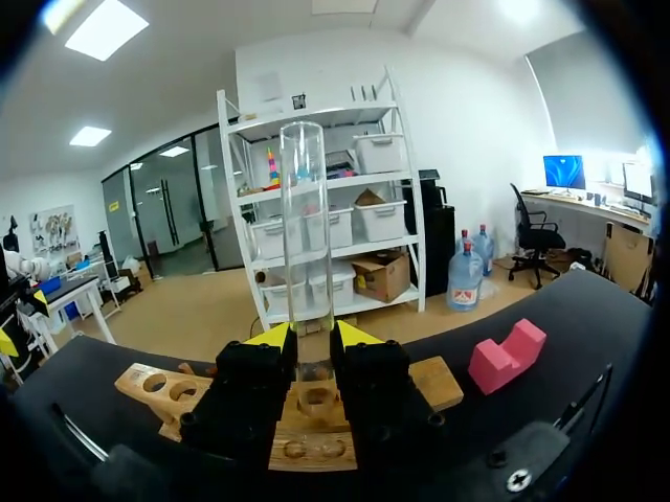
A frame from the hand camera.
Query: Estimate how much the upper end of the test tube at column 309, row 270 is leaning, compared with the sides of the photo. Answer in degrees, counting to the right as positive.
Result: -3
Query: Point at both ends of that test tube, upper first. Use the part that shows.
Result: column 304, row 121 and column 318, row 418
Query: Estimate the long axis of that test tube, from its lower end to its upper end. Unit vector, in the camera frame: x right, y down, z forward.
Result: [-0.06, -0.99, 0.08]
